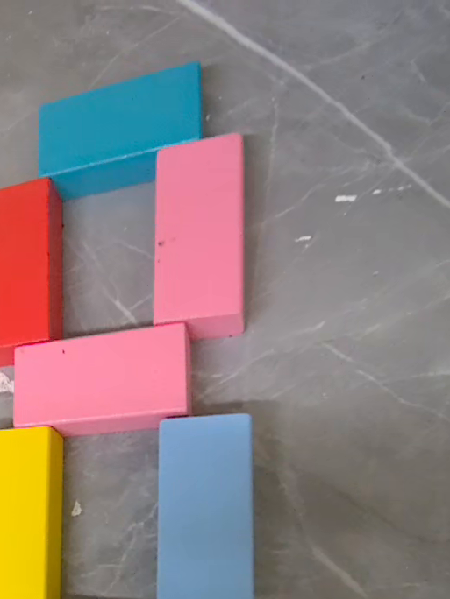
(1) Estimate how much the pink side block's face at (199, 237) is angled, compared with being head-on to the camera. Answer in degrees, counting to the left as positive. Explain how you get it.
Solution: Normal (right, down, forward): [-0.07, -0.45, -0.89]
Result: 8
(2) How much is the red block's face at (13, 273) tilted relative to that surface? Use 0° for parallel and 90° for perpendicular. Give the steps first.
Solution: Normal (right, down, forward): [-0.07, -0.45, -0.89]
Other normal: [-0.07, -0.45, -0.89]
Result: 0°
